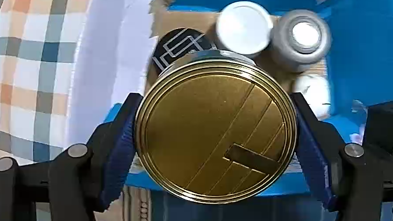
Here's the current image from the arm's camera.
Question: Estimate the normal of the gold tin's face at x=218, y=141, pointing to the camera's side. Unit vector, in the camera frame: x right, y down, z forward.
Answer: (-0.04, 0.26, -0.96)

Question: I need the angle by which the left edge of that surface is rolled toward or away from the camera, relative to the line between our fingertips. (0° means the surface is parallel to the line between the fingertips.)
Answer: 0°.

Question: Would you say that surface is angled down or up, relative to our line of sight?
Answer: Down.

